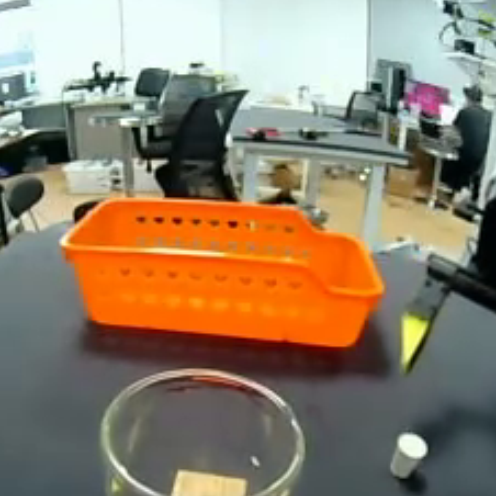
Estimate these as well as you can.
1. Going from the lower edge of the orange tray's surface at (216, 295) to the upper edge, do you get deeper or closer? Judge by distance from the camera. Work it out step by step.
Normal (right, down, forward): (-0.06, 0.51, -0.86)
Result: Closer
